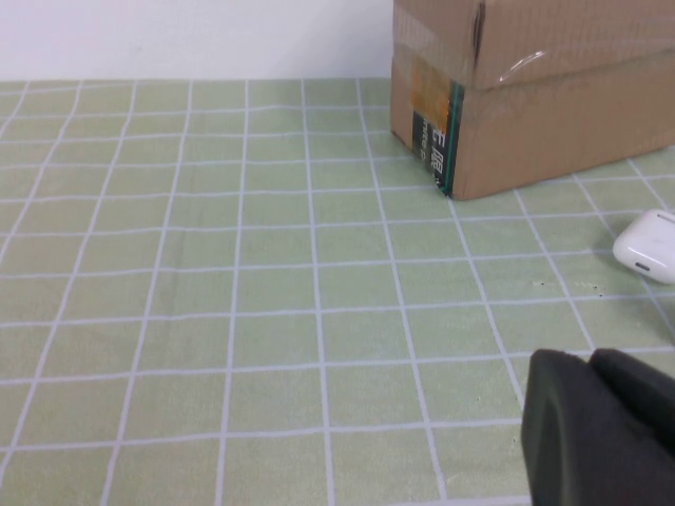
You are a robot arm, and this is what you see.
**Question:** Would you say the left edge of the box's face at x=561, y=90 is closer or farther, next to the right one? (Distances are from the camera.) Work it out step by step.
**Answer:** Normal (right, down, forward): x=0.38, y=0.62, z=-0.69
Result: closer

